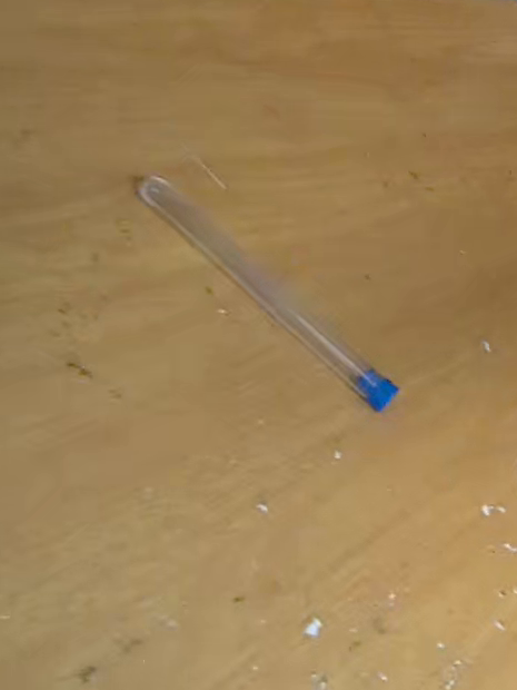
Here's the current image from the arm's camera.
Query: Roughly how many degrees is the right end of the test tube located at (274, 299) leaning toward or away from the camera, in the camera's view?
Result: 7° toward the camera
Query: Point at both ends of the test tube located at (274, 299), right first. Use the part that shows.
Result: (388, 404) and (144, 178)
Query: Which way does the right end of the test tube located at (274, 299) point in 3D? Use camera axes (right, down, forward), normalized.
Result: [0.72, 0.69, -0.09]
